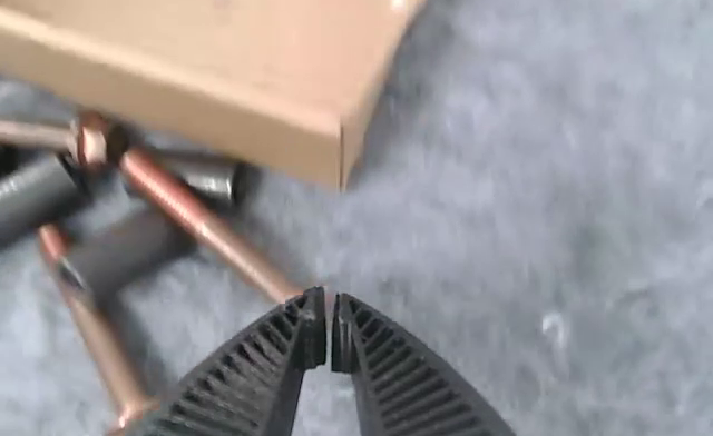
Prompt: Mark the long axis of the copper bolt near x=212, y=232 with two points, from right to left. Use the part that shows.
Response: x=293, y=301 and x=122, y=155

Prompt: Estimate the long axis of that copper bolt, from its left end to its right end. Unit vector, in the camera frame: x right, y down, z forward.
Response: [0.76, 0.64, -0.06]

